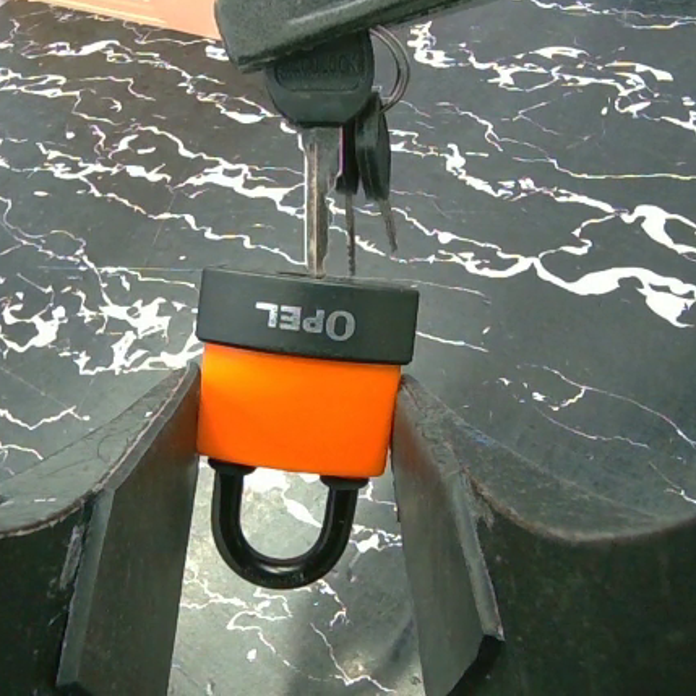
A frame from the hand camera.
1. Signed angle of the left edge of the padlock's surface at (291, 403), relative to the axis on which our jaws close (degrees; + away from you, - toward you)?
2
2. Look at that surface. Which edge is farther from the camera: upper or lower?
lower
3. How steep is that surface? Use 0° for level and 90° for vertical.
49 deg
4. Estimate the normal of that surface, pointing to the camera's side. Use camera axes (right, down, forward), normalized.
[0.03, 0.20, -0.98]
